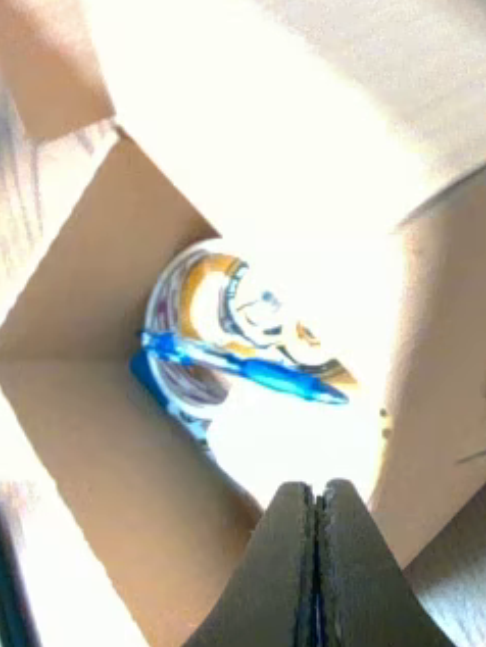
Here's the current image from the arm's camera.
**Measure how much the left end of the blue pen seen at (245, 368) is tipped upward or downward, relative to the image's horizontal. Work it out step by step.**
Ends: left (140, 338); right (348, 398)
Result: 16 degrees upward.

